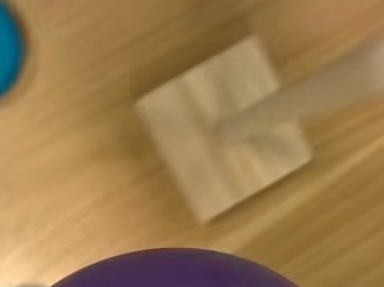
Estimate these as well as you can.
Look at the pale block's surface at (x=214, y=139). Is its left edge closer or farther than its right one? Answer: Closer.
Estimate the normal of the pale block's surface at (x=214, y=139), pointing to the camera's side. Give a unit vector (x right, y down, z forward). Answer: (0.21, -0.07, -0.98)
